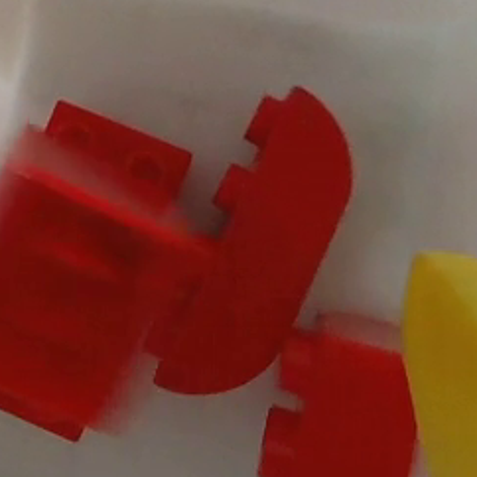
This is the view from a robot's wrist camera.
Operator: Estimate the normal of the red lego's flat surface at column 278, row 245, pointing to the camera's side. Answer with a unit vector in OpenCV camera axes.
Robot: (-0.01, 0.01, -1.00)
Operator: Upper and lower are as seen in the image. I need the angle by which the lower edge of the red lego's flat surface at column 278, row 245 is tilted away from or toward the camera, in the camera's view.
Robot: 1 deg away from the camera
